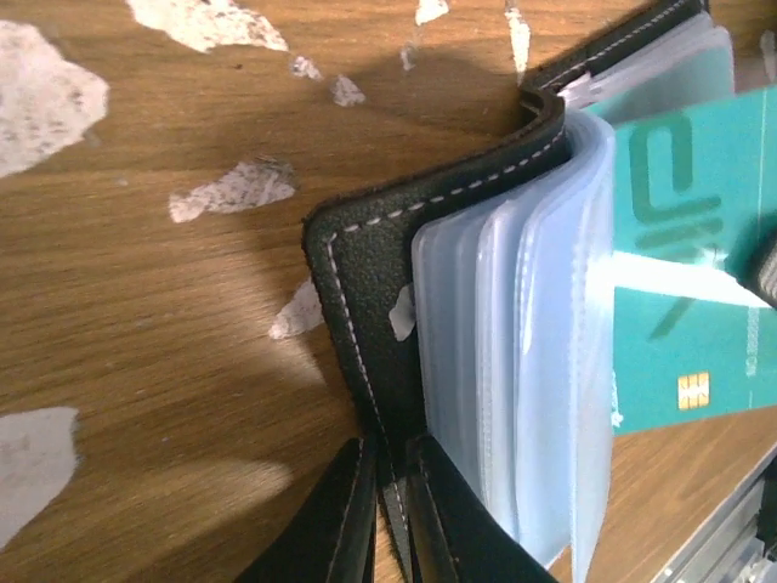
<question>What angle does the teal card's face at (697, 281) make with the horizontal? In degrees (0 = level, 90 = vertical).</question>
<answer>34 deg</answer>
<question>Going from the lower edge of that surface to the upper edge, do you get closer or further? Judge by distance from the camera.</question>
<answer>closer</answer>
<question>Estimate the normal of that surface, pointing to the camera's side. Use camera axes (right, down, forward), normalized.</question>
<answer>[0.03, 0.37, -0.93]</answer>
